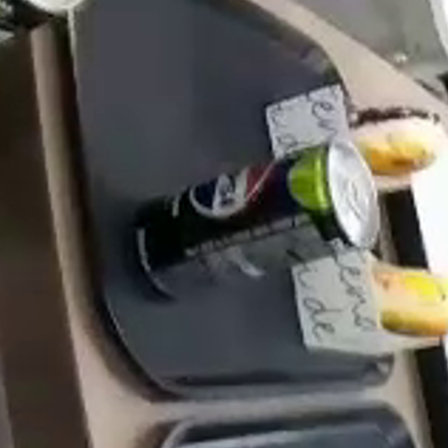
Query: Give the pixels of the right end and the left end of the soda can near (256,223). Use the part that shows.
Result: (376,191) and (138,258)
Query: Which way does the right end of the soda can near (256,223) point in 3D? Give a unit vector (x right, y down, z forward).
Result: x=0.76, y=-0.22, z=-0.61
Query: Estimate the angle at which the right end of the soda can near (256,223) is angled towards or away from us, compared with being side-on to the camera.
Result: Towards by 36°.
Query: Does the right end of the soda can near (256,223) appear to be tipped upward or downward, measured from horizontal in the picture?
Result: Up.
